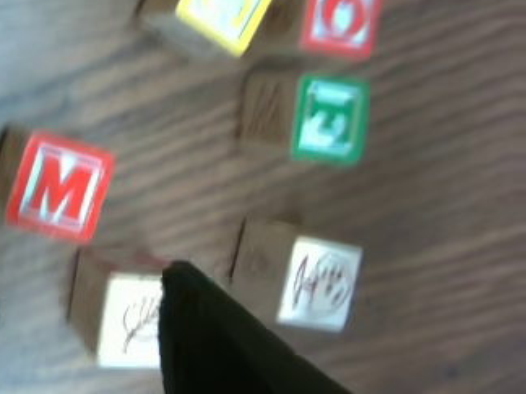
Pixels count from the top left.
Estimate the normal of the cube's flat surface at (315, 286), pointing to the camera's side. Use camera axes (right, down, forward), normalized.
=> x=0.60, y=0.19, z=-0.77
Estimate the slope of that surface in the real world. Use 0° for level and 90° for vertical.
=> 0°
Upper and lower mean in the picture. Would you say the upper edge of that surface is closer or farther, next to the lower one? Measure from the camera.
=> closer
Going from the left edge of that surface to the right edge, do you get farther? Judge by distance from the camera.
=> yes
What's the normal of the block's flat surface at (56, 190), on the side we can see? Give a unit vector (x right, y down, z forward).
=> x=0.60, y=0.21, z=-0.77
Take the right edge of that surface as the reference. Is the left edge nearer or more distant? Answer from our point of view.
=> nearer
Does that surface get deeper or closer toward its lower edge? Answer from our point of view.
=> deeper
